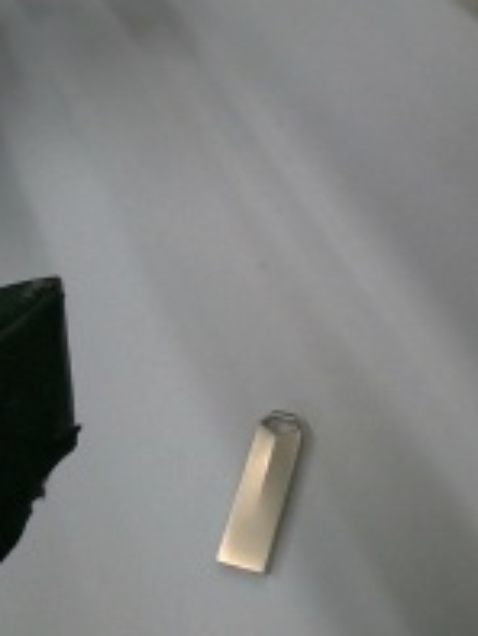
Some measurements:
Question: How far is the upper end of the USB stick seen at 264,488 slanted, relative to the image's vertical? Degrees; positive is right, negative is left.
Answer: 16

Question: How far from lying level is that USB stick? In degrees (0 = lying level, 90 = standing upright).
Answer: 1°

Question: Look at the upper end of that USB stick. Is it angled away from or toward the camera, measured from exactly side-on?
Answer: away

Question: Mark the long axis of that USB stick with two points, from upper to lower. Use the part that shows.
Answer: 286,412 and 240,569

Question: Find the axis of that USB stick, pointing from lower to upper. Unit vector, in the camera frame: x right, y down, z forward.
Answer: x=0.30, y=-0.87, z=0.39

